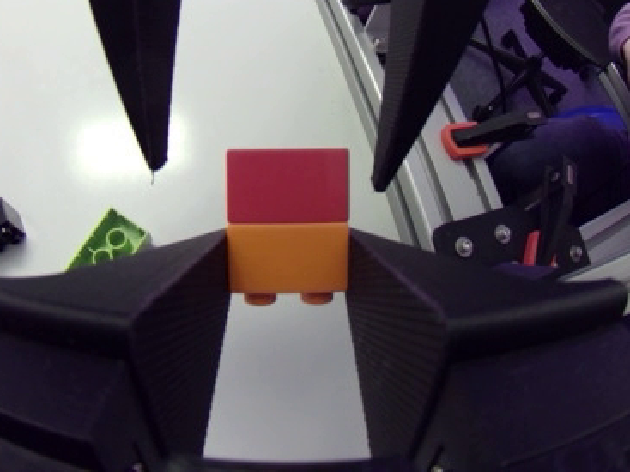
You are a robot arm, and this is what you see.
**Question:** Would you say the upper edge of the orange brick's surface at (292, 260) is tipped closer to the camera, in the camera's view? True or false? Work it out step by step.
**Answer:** Normal (right, down, forward): x=0.07, y=0.24, z=-0.97
Result: true

